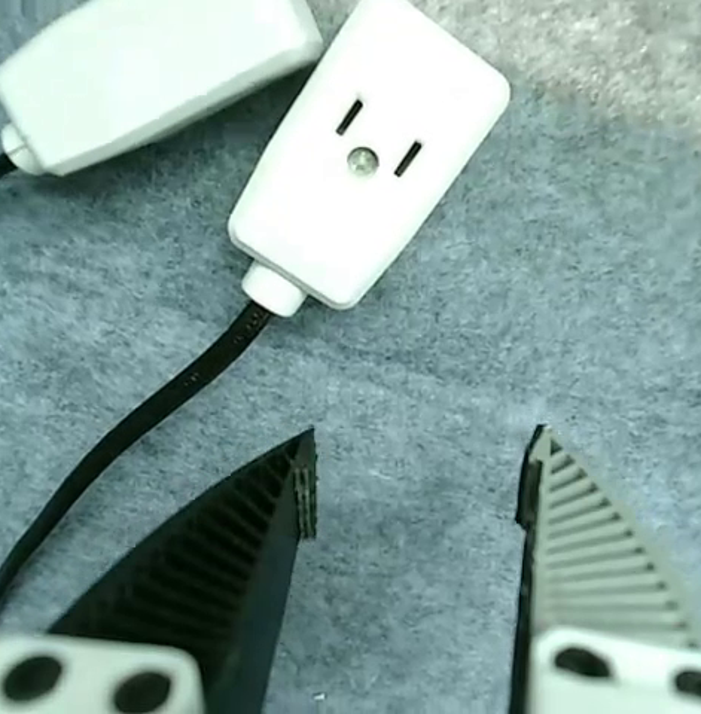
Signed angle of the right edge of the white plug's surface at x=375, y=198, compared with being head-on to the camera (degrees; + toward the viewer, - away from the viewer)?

-2

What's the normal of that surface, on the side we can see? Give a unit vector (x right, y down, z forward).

[0.01, 0.30, -0.95]

